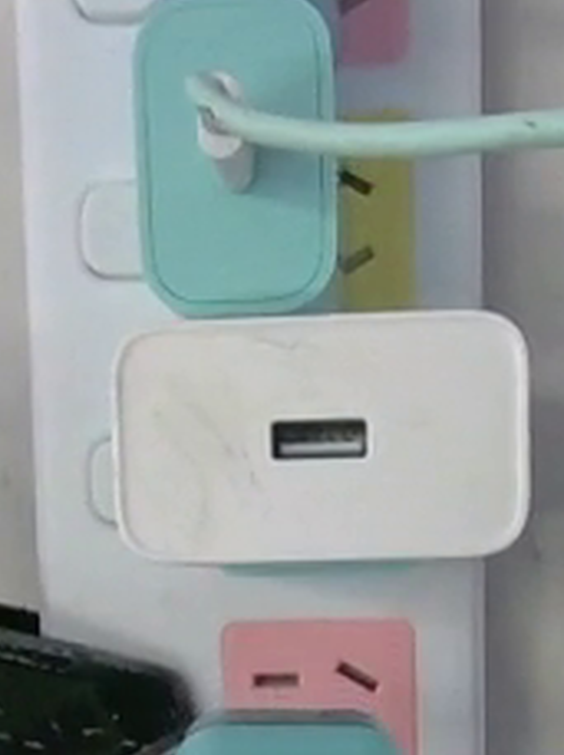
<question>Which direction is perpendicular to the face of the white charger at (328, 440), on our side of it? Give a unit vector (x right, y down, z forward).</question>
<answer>x=-0.17, y=-0.12, z=-0.98</answer>
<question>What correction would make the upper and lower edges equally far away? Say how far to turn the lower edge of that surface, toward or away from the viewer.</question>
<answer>turn it 4 degrees away from the viewer</answer>
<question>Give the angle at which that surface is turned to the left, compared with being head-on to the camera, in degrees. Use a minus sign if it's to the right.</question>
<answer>8</answer>
